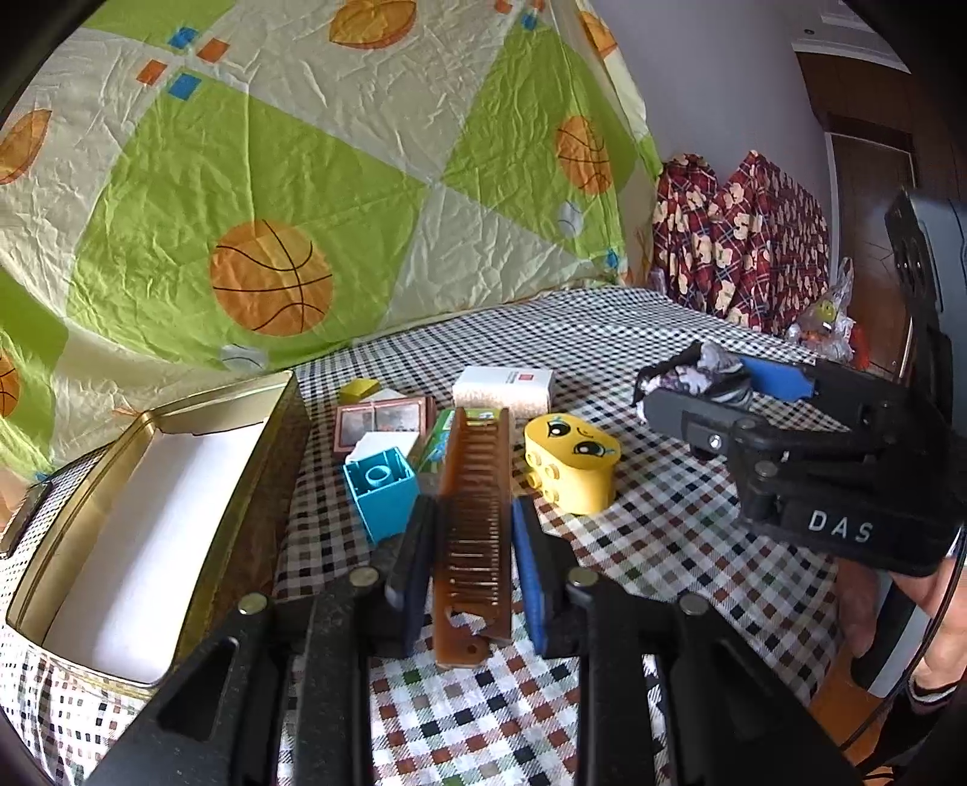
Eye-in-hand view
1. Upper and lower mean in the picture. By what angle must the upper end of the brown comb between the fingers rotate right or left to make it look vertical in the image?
0°
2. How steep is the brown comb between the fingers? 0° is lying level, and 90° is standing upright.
18°
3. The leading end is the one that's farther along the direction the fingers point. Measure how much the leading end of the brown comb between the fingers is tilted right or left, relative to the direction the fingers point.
1° right
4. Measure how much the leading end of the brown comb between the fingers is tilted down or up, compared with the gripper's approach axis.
33° up
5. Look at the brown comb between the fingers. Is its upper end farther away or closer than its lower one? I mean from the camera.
farther away
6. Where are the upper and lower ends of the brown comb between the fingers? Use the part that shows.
(474, 408) and (474, 667)
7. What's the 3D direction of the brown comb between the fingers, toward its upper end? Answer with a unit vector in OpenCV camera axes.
[-0.02, -0.71, 0.71]
